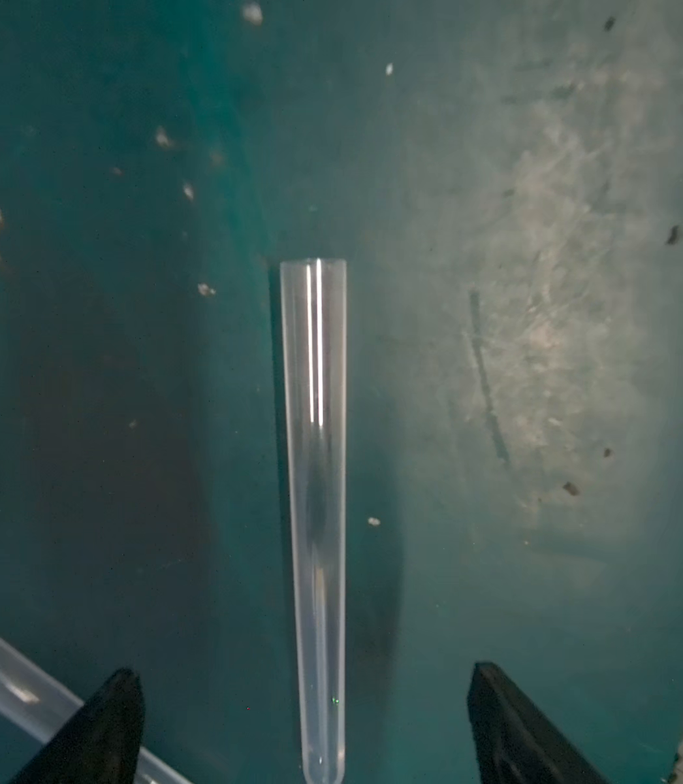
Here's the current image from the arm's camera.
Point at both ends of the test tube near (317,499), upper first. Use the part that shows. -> (311,259) and (323,783)
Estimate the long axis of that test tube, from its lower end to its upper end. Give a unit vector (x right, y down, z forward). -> x=-0.01, y=-0.98, z=-0.22
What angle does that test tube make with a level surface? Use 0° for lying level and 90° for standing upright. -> 0 degrees.
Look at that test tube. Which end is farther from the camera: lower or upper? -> Lower.
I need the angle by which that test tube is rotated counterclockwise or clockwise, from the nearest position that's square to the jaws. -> 2 degrees CCW.
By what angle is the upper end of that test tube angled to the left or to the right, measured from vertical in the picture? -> 1 degree left.
